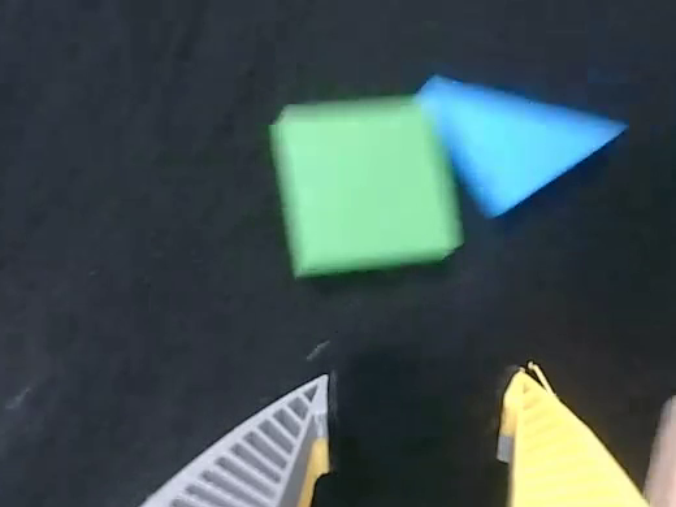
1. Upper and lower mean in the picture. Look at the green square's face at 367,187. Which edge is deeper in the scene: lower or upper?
upper
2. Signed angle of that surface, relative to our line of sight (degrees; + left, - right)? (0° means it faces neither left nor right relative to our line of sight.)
-7
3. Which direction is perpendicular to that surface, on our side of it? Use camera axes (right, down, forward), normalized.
(0.07, -0.13, -0.99)
